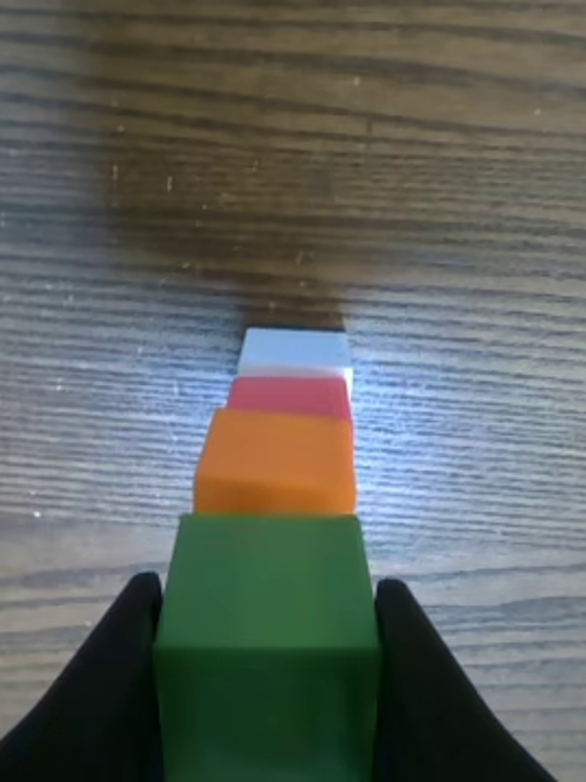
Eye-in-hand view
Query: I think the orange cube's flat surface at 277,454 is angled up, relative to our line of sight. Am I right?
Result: Yep
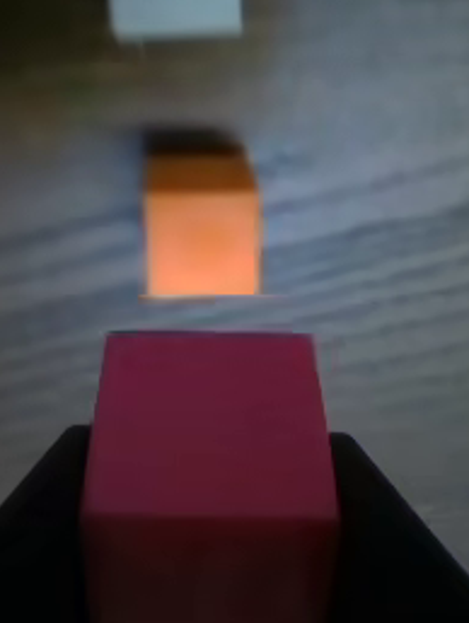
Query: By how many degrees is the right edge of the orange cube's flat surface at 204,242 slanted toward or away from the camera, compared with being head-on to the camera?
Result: Away from the camera by 3 degrees
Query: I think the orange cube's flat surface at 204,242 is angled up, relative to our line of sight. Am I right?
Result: Nope
